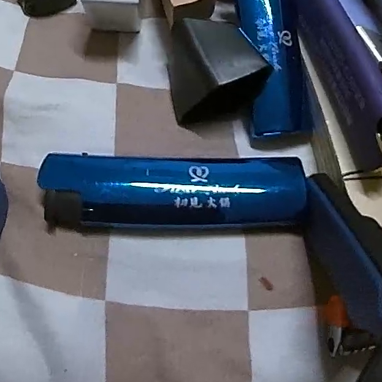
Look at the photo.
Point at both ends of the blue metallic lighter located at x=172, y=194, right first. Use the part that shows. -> x=306, y=190 and x=37, y=187
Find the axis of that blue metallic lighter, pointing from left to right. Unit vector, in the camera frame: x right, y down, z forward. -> x=1.00, y=0.01, z=0.08
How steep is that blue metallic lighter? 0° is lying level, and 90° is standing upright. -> 1 degree
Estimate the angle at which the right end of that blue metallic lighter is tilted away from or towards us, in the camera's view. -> away by 2 degrees
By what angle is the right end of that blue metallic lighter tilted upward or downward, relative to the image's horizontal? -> down by 1 degree
